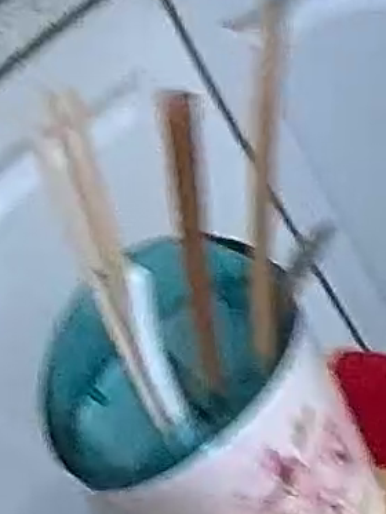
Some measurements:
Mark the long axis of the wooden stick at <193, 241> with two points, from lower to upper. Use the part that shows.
<215, 393> and <178, 89>

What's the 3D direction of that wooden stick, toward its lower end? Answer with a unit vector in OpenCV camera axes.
x=0.12, y=0.83, z=0.54

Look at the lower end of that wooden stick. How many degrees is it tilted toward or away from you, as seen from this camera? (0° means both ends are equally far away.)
away from me by 33 degrees

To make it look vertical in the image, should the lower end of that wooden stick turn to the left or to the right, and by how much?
turn it to the left by 7 degrees

